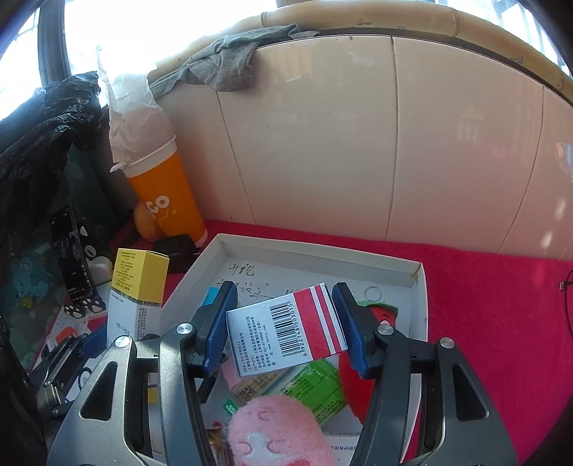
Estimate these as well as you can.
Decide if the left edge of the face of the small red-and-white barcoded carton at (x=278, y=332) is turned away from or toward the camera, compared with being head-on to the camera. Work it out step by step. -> Normal (right, down, forward): (-0.21, -0.59, -0.78)
Result: away
